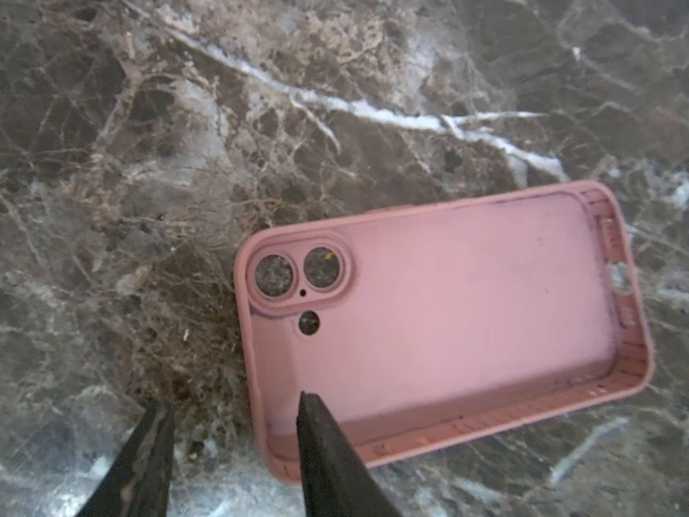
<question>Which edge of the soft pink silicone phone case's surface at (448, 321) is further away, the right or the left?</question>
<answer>Right</answer>
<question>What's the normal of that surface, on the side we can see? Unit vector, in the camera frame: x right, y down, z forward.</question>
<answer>(0.44, -0.02, -0.90)</answer>
